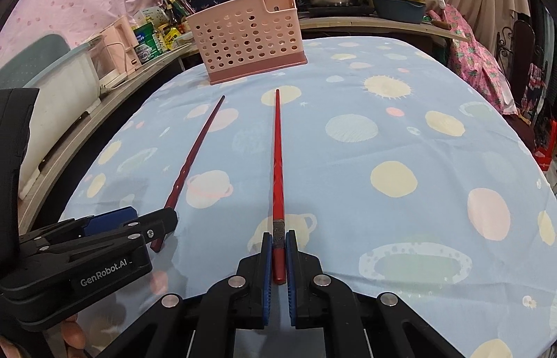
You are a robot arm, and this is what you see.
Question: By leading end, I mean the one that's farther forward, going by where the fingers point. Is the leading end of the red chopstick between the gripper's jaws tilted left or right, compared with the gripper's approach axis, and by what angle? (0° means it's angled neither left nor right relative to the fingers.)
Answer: left by 1 degree

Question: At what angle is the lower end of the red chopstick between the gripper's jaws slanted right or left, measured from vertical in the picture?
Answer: right by 1 degree

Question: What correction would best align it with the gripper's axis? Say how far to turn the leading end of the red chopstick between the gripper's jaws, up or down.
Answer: turn it down by 32 degrees

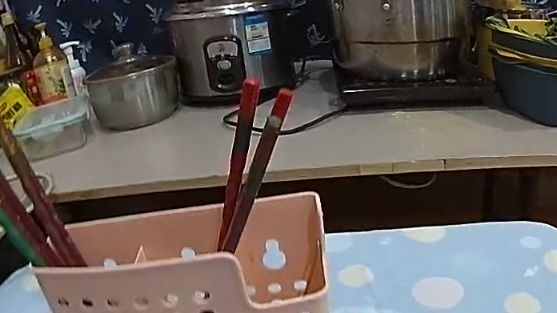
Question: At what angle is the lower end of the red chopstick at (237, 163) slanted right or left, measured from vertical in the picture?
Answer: left by 11 degrees

